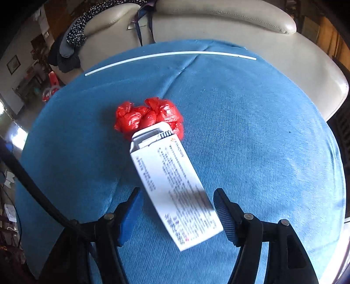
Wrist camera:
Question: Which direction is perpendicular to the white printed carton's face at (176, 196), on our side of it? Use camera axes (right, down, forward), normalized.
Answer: [0.06, -0.28, -0.96]

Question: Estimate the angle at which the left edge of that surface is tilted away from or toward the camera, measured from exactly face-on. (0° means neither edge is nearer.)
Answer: toward by 4 degrees

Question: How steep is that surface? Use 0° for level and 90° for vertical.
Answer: 17 degrees

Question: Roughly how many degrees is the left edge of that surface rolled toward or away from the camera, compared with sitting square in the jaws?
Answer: toward by 4 degrees

